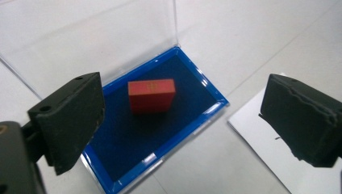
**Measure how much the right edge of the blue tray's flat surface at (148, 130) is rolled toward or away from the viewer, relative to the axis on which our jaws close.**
Away by 8°

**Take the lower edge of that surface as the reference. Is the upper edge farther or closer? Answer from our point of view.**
Farther

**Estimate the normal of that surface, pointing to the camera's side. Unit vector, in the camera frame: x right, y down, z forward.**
(0.14, -0.40, -0.91)

